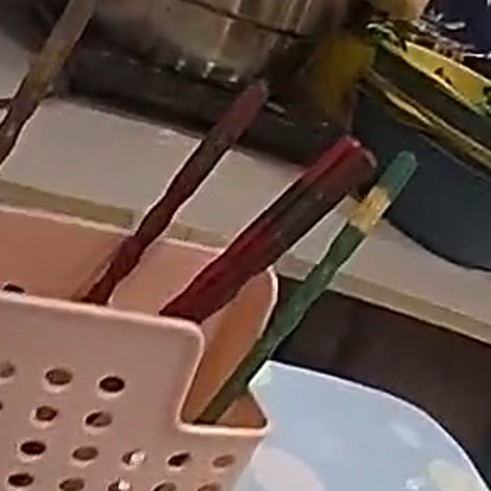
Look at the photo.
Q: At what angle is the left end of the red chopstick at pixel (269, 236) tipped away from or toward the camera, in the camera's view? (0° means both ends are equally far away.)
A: Away from the camera by 5°
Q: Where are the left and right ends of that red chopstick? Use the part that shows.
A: (173, 325) and (363, 147)
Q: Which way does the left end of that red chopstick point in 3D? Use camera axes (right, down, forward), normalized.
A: x=-0.73, y=0.67, z=0.11
